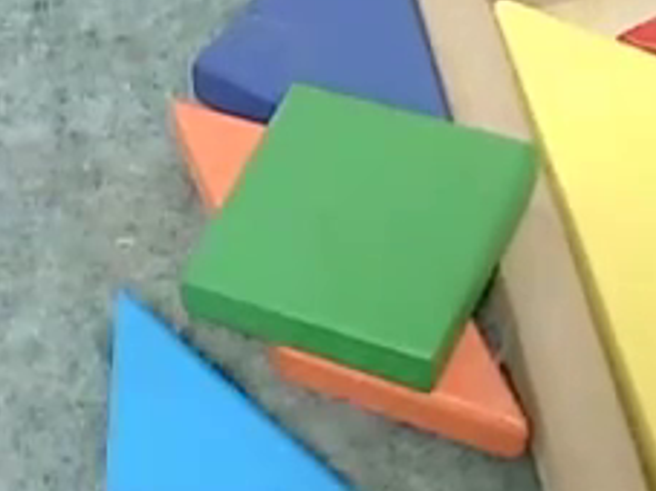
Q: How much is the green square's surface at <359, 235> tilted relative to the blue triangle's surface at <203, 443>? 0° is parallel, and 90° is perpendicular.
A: 6°
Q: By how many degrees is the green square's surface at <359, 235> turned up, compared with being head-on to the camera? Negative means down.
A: 36
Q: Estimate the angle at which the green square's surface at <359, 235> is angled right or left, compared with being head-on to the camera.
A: right by 2°
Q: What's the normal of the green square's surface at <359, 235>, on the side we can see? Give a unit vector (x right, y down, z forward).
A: x=0.01, y=-0.58, z=-0.81
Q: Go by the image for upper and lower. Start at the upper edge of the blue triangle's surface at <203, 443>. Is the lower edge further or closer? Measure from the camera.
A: closer
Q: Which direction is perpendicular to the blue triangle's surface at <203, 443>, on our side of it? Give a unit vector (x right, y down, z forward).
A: x=0.03, y=-0.66, z=-0.75
